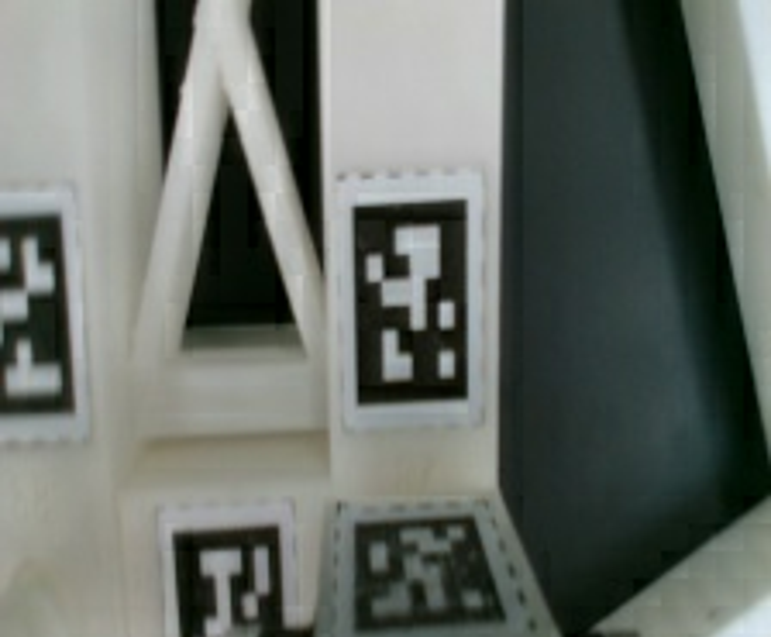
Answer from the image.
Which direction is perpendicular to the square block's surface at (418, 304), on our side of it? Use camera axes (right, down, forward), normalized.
[-0.03, 0.16, -0.99]
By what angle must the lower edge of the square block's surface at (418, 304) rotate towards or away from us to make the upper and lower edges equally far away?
Turn it 8° towards us
